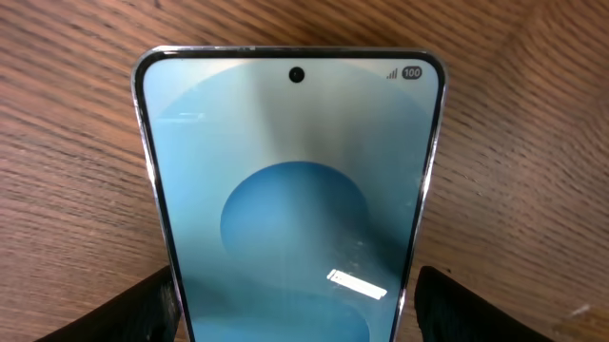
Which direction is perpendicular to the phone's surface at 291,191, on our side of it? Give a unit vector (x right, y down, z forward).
[0.05, 0.39, -0.92]

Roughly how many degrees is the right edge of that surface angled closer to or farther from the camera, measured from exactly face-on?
1 degree farther.

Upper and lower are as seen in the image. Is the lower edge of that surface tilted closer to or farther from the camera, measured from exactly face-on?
Farther.

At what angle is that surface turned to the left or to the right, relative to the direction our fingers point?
3 degrees right.

